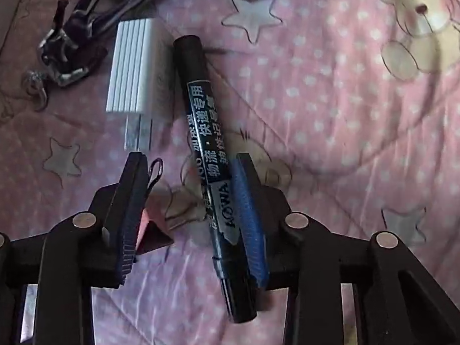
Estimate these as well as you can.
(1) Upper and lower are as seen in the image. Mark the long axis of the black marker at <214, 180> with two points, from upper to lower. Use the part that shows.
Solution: <186, 35> and <241, 322>
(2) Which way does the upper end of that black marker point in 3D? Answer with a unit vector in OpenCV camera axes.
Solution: (-0.20, -0.98, -0.02)
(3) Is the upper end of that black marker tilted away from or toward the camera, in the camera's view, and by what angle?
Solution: toward by 3°
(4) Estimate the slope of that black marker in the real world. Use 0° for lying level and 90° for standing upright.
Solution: 2°
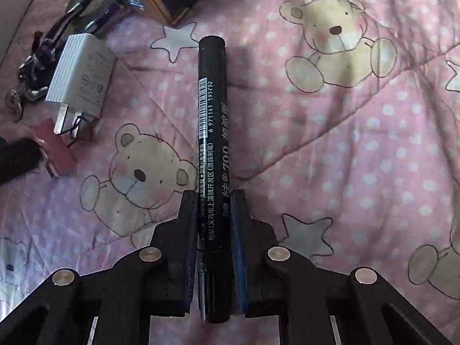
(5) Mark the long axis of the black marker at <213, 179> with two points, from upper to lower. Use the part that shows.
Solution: <212, 35> and <215, 322>
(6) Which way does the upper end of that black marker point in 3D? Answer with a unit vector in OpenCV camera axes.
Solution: (-0.02, -0.99, 0.16)
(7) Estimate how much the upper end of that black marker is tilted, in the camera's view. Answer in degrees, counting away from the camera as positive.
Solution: 10
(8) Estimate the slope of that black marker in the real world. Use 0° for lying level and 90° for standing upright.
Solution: 2°
